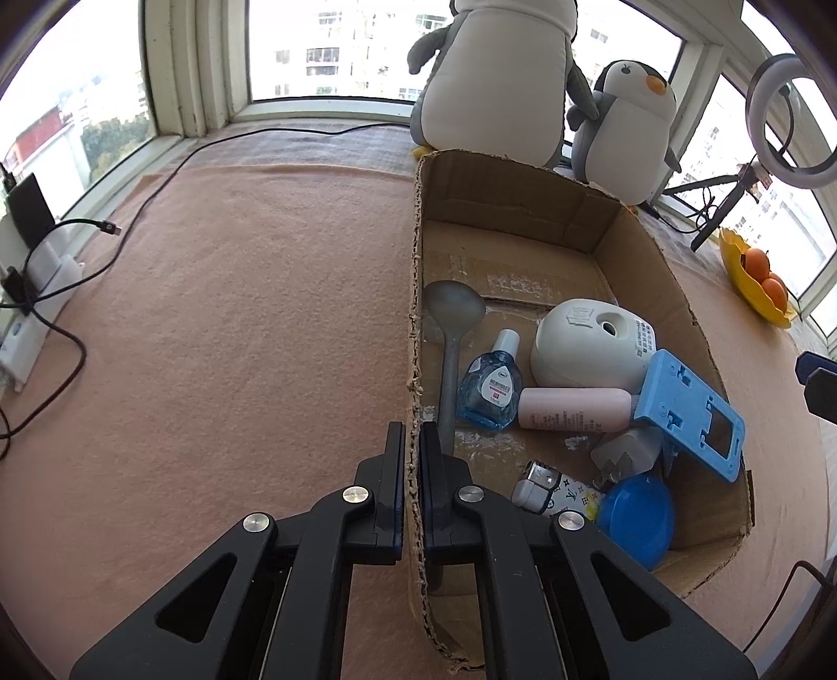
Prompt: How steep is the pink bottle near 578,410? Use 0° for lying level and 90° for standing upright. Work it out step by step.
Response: Ends: left 518,407; right 637,412
Axis, right to left (right, down, forward): x=-0.81, y=0.02, z=0.58
Up: x=0.14, y=-0.55, z=-0.82
Result: 37°

